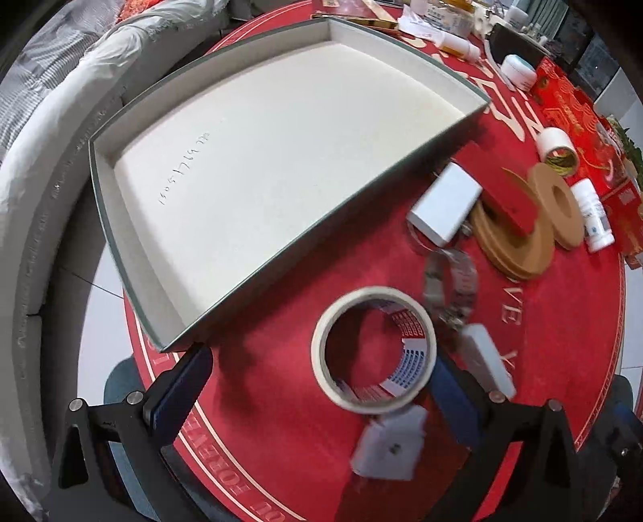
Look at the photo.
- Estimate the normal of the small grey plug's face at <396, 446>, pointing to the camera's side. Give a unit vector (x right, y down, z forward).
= x=0.05, y=-0.39, z=-0.92
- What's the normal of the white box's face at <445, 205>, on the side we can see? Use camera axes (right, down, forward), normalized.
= x=0.00, y=-0.25, z=-0.97
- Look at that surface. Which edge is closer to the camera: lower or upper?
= Lower.
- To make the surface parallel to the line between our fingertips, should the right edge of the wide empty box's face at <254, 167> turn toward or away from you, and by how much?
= Turn it 1° away from me.
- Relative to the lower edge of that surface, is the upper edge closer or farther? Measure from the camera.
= Farther.
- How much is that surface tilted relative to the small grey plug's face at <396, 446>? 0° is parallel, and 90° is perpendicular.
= 6°.
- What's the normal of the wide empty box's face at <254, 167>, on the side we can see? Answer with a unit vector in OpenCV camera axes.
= x=0.02, y=-0.29, z=-0.96
